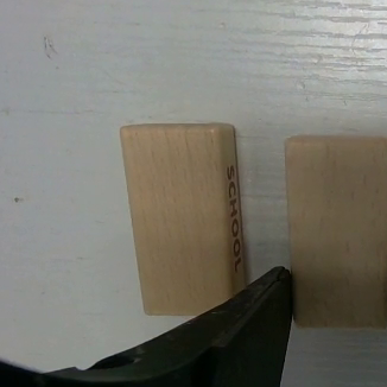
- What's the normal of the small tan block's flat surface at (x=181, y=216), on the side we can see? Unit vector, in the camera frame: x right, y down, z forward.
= (-0.36, 0.18, -0.92)
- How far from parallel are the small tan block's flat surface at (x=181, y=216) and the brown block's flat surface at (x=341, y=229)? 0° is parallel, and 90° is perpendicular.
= 3 degrees
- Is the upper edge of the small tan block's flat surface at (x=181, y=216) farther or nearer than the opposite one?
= nearer
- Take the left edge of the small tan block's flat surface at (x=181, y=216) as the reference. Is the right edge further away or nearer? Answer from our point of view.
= nearer
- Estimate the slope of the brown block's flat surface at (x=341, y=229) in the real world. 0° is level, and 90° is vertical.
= 2 degrees
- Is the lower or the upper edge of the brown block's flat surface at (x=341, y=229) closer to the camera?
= the upper edge
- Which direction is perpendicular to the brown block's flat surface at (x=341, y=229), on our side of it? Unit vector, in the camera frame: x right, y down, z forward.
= (-0.40, 0.21, -0.89)
